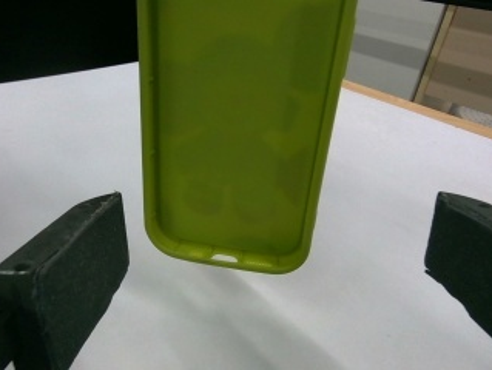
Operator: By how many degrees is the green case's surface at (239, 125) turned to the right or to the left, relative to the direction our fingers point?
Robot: 9° left.
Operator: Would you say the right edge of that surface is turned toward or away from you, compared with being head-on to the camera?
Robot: Toward.
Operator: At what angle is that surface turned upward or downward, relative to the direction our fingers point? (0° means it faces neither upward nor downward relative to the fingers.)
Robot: 4° down.
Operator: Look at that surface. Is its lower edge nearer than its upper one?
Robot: Nope.
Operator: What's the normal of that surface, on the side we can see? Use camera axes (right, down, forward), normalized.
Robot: [-0.16, 0.37, -0.91]
